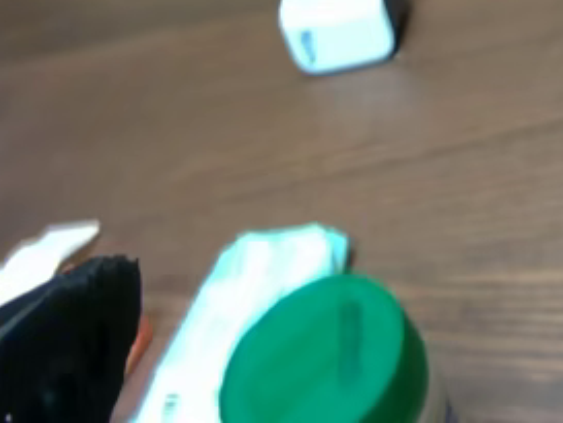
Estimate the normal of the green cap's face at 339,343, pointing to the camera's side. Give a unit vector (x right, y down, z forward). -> [-0.47, -0.67, -0.57]
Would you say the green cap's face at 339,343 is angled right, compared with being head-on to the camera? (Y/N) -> N
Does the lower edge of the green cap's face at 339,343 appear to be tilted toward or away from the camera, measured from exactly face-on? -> Toward
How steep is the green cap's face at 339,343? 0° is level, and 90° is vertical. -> 1°
